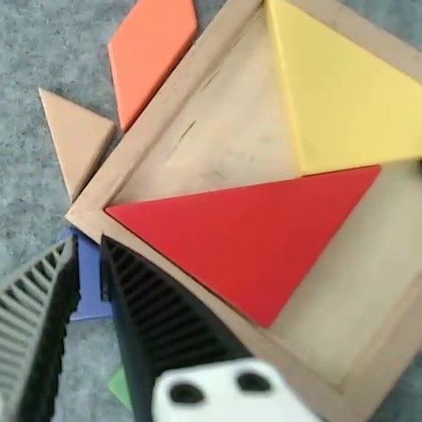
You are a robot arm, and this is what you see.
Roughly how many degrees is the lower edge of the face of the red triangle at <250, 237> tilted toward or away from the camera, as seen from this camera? 1° toward
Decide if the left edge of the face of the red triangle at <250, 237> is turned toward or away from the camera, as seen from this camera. toward
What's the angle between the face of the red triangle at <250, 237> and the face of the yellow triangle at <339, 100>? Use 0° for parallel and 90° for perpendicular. 3°
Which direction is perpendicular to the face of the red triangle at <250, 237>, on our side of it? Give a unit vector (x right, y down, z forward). [0.09, -0.08, -0.99]
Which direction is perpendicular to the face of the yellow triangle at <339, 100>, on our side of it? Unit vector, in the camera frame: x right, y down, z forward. [0.10, -0.13, -0.99]
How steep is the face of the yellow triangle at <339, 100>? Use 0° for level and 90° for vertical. 3°
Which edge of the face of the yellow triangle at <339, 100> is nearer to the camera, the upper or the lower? lower
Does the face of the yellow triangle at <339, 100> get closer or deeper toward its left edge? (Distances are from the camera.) closer
